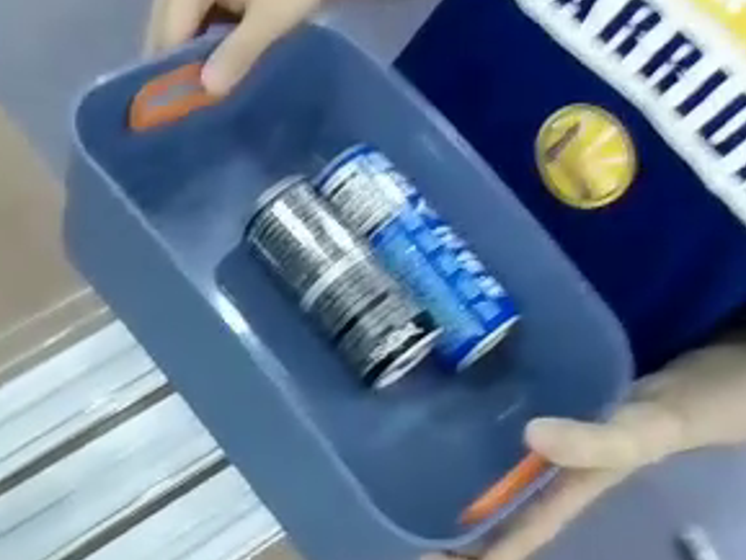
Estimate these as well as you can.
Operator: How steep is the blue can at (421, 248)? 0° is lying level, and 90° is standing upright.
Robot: 2 degrees
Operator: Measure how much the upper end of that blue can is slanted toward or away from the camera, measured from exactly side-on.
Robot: away by 11 degrees
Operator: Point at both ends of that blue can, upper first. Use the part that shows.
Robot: (338, 157) and (500, 343)
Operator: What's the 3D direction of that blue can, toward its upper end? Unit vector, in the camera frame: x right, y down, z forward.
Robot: [-0.64, -0.74, 0.20]
